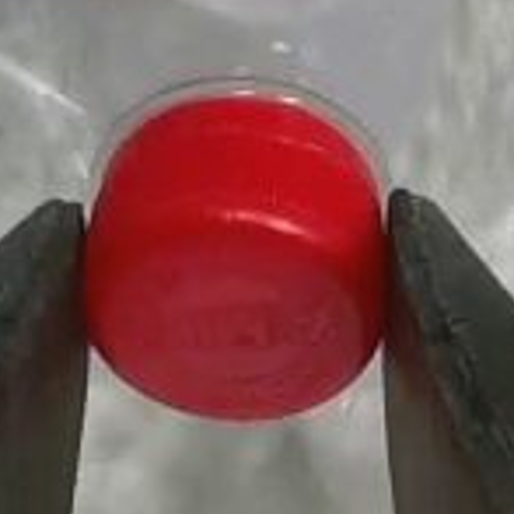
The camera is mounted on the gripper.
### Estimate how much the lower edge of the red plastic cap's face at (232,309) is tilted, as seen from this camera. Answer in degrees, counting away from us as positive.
44

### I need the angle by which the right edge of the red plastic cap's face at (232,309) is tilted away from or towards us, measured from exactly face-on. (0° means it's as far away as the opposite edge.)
Away by 2 deg.

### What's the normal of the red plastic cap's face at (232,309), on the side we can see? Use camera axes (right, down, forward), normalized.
(0.03, 0.67, -0.75)

